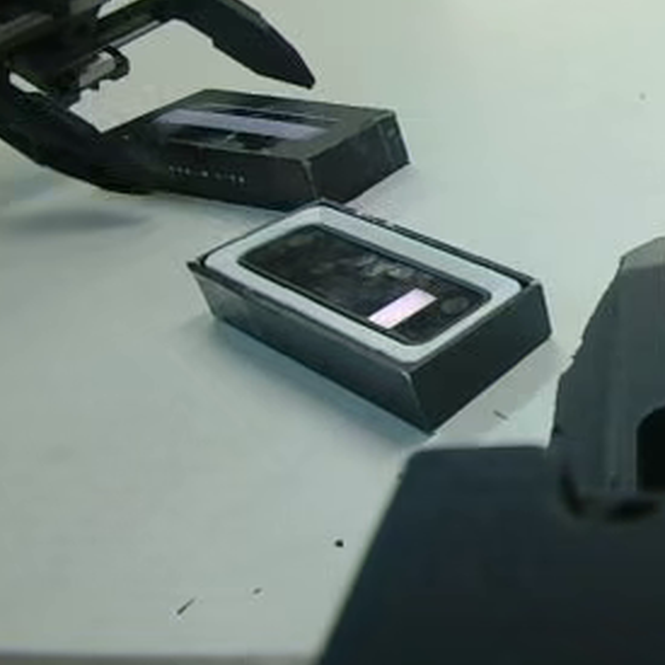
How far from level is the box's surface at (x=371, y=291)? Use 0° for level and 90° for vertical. 1°
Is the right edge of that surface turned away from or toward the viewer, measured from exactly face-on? toward
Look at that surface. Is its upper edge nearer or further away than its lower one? further away
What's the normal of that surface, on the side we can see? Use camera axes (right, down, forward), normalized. x=-0.30, y=-0.79, z=-0.54
